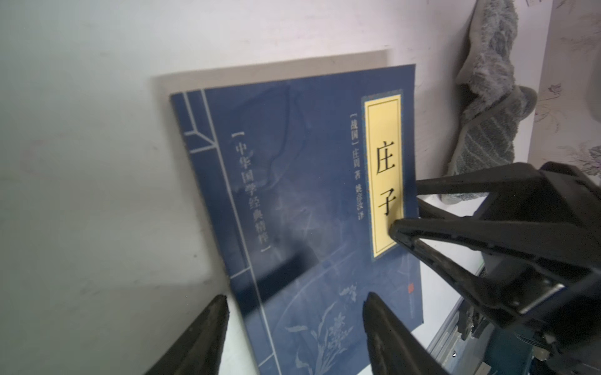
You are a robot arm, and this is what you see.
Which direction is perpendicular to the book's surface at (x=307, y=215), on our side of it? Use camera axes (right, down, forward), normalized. [0.51, 0.22, -0.83]
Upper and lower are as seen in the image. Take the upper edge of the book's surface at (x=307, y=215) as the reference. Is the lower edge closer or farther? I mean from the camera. Farther
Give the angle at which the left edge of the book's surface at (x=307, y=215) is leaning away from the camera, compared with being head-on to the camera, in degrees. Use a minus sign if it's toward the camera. -35
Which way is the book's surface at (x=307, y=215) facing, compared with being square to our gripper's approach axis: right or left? Right
